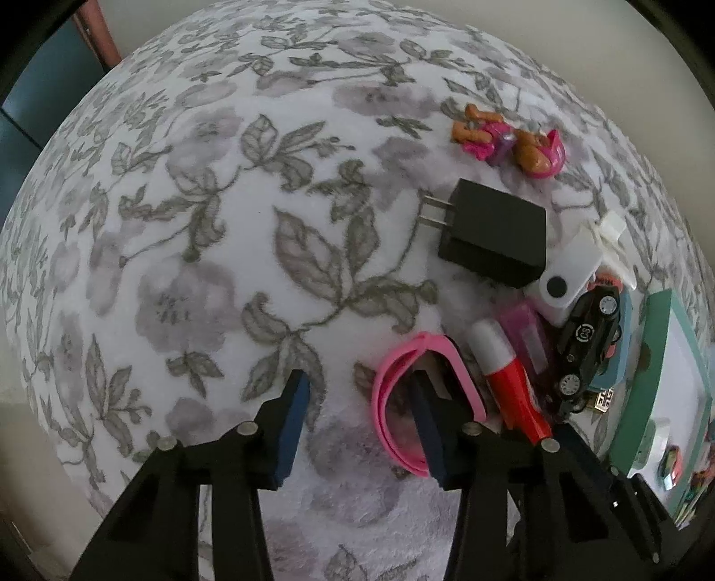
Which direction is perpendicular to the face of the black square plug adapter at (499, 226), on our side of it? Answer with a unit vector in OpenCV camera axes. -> (-0.07, -0.24, -0.97)
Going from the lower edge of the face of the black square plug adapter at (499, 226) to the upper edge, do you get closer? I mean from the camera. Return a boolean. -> false
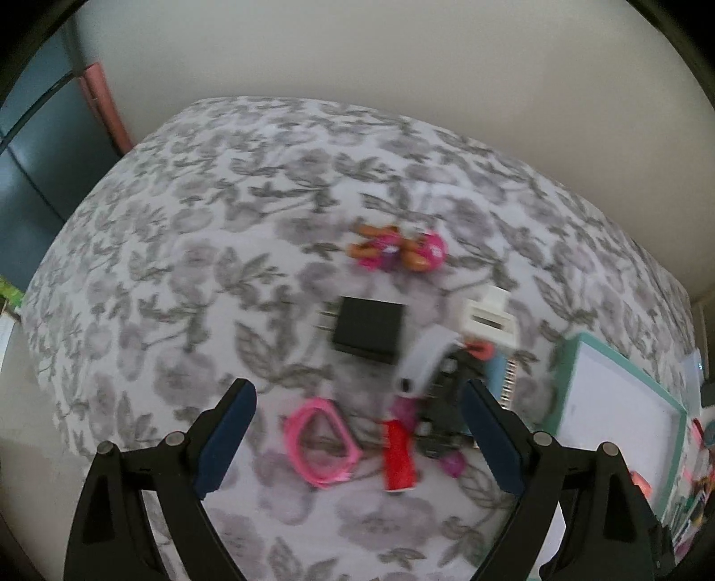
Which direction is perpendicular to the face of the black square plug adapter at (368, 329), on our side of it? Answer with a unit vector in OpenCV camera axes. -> (-0.10, -0.47, -0.87)
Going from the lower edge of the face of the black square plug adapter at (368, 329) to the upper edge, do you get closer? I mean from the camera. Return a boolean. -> false
